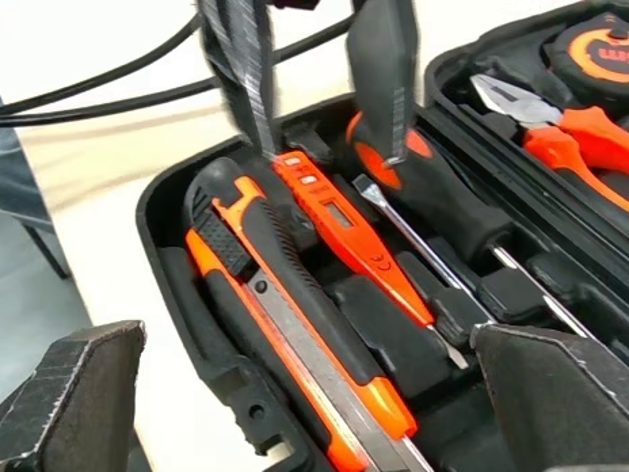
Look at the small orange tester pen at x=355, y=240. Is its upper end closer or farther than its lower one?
Farther.

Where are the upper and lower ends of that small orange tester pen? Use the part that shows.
x=280, y=154 and x=428, y=326

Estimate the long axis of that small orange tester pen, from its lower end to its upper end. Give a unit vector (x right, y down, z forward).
[-0.52, -0.63, 0.57]

